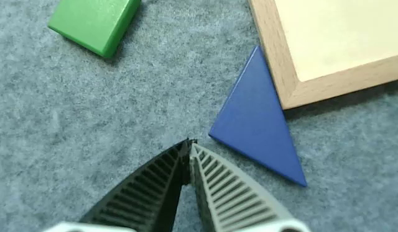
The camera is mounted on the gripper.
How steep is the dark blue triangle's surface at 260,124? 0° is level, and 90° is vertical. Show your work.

Normal (right, down, forward): x=-0.16, y=-0.05, z=-0.99
Up: x=-0.15, y=-0.03, z=-0.99
Result: 1 deg

